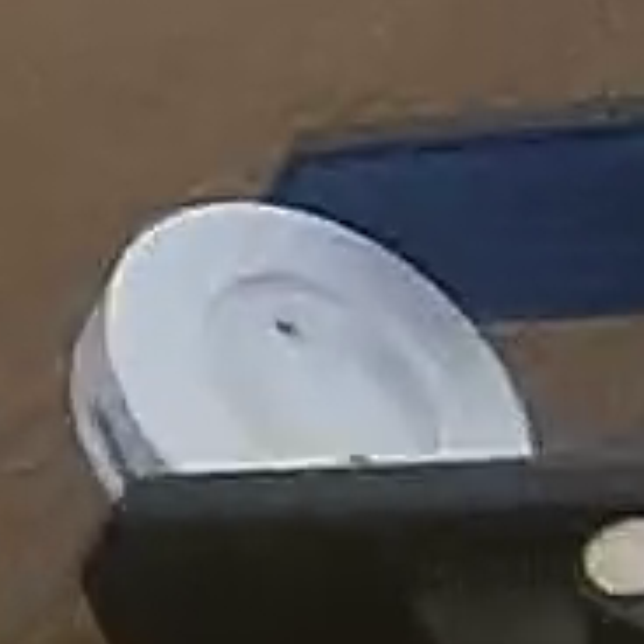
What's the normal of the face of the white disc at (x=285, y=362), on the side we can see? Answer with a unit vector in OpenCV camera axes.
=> x=0.40, y=-0.62, z=-0.68
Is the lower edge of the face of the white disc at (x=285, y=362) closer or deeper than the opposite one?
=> closer
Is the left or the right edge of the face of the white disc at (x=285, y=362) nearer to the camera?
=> the left edge
